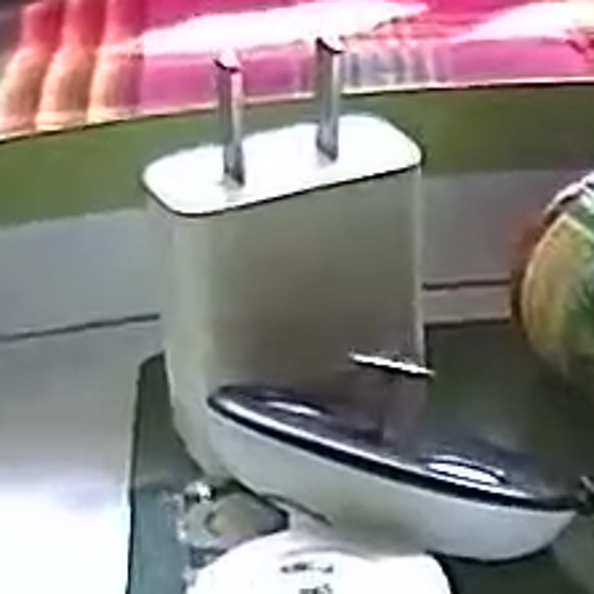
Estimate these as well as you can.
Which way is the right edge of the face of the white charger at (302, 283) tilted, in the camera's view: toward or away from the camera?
Away.
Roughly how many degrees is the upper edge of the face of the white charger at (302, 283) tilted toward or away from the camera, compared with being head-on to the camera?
21° toward.
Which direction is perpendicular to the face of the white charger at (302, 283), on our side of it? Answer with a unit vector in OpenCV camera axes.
x=0.37, y=0.35, z=-0.86
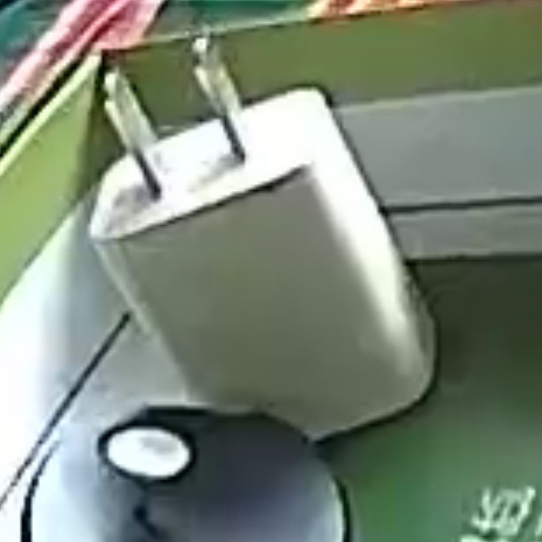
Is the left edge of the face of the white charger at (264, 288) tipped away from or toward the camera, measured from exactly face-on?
Away.
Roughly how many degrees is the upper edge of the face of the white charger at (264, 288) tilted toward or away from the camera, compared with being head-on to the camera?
32° toward.
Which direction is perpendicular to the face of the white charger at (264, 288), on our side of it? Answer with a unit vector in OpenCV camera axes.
x=-0.12, y=0.52, z=-0.85
